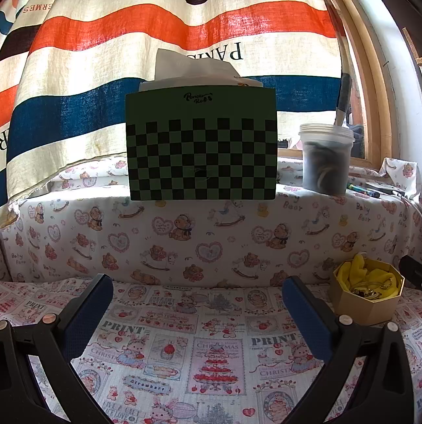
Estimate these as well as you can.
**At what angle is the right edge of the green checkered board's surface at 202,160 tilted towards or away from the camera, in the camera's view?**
towards the camera by 3°

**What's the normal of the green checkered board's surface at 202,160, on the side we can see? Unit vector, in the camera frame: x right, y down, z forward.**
x=-0.01, y=0.32, z=-0.95

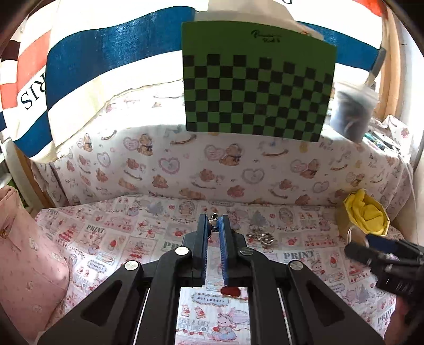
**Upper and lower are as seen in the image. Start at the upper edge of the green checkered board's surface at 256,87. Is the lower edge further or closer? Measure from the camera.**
further

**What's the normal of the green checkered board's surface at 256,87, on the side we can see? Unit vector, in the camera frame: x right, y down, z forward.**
x=-0.09, y=0.63, z=-0.77

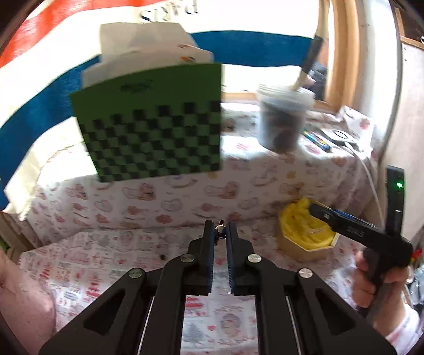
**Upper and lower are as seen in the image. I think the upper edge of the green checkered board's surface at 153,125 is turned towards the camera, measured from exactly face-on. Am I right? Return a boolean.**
true

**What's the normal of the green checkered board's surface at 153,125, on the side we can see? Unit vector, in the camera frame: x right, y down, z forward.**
x=0.13, y=0.64, z=-0.75

